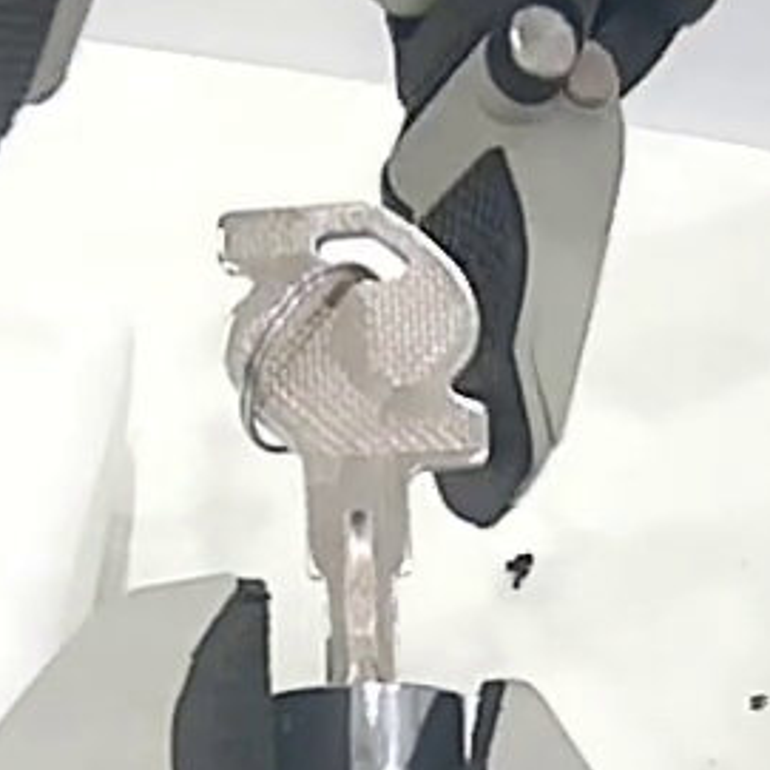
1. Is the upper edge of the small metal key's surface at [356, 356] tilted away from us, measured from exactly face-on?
Yes
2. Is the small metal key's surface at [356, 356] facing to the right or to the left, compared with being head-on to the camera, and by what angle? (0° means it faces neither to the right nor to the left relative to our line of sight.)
Right by 5°
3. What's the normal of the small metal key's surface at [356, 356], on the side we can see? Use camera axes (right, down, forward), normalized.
(0.11, -0.29, -0.95)
